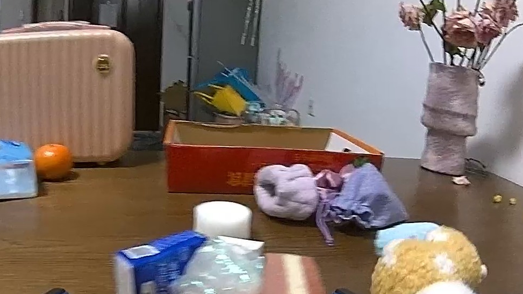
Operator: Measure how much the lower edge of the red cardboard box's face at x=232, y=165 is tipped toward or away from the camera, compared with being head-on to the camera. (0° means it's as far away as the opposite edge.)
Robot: Away from the camera by 18 degrees
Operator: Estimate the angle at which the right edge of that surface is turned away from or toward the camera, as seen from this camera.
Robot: Away from the camera by 7 degrees
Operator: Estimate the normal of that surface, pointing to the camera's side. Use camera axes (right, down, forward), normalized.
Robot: (0.18, 0.26, -0.95)
